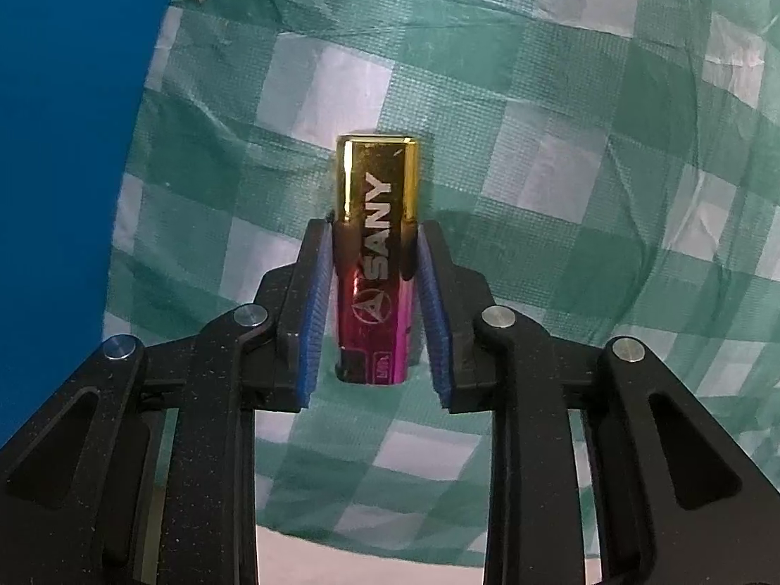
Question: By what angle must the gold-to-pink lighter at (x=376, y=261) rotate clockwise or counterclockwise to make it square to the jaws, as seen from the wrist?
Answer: Turn it CCW by 1 deg

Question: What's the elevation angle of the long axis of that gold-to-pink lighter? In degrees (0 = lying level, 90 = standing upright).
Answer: 0 deg

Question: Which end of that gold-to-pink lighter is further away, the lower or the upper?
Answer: Lower

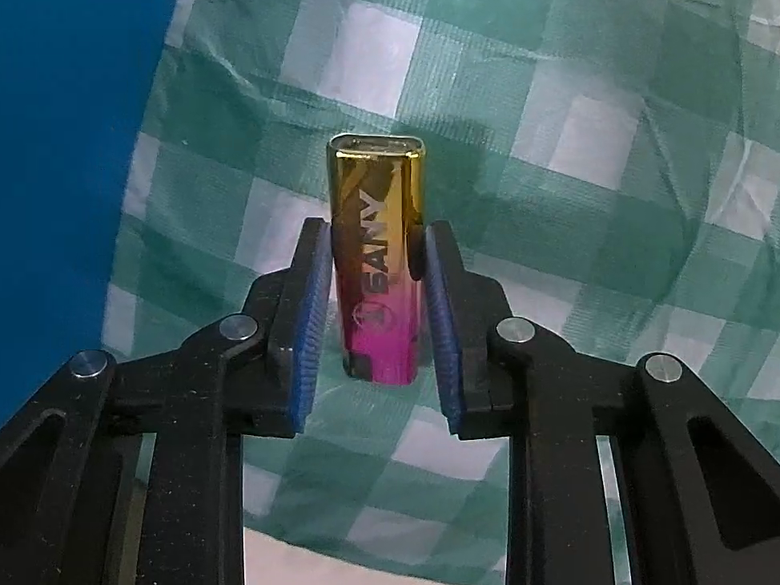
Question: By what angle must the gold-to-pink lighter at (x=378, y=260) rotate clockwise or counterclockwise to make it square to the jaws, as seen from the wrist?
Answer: Turn it CW by 4 deg

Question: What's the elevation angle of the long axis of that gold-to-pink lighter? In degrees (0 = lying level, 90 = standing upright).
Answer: 9 deg

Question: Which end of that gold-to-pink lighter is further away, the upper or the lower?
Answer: Lower

